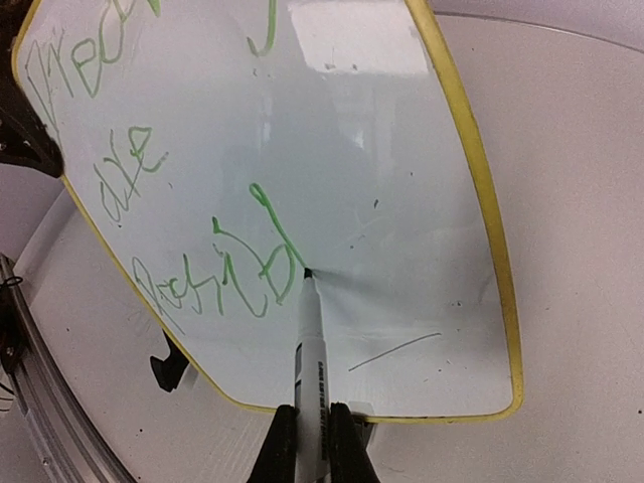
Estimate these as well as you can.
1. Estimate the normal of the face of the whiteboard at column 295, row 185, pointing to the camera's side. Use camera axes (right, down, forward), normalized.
(-0.34, 0.54, -0.77)
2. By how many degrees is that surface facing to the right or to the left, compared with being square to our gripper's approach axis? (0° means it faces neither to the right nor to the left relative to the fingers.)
to the left by 21 degrees
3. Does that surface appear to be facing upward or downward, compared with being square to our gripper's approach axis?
downward
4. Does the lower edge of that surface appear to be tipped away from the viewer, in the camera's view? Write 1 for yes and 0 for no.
1
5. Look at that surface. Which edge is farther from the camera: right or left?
the left edge
